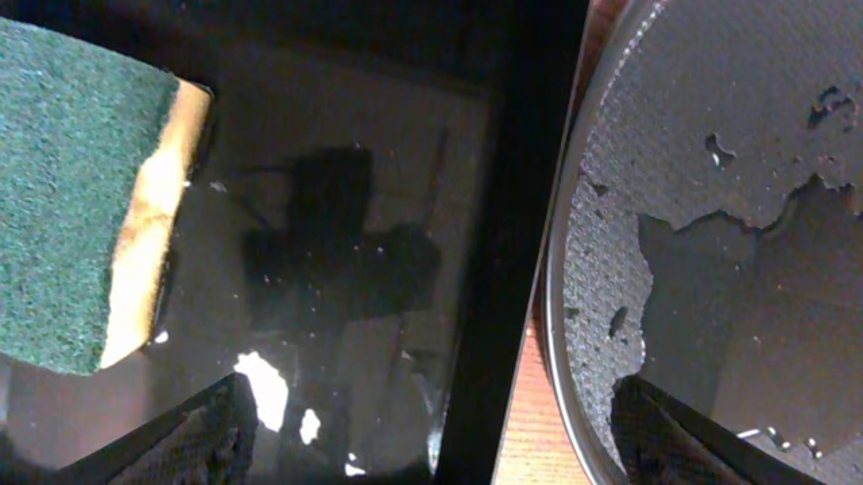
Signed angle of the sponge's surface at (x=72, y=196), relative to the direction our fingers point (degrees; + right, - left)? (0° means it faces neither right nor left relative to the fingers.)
14

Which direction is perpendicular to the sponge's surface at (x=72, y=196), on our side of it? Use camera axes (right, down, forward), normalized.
x=0.23, y=0.14, z=-0.96

